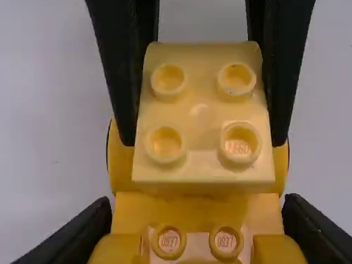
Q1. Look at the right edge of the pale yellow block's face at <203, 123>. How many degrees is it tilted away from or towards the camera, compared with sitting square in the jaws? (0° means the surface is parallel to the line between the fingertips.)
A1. towards by 1°

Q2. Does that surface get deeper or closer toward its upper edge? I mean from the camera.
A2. deeper

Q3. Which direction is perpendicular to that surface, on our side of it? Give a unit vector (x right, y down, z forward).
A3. (-0.10, -0.31, -0.95)

